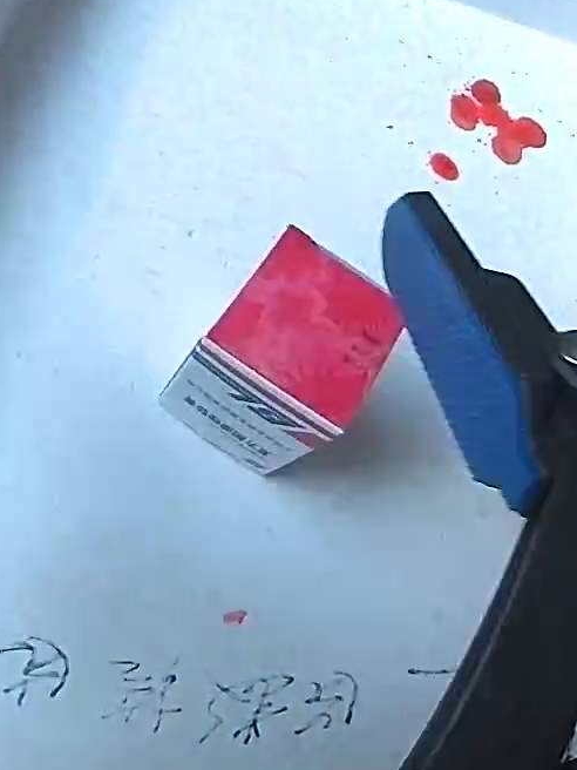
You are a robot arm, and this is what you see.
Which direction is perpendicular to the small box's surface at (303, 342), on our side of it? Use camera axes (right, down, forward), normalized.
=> (0.36, -0.12, -0.93)
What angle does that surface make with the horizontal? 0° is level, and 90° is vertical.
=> 10°
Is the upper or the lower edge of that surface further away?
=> upper
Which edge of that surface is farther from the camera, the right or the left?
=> right
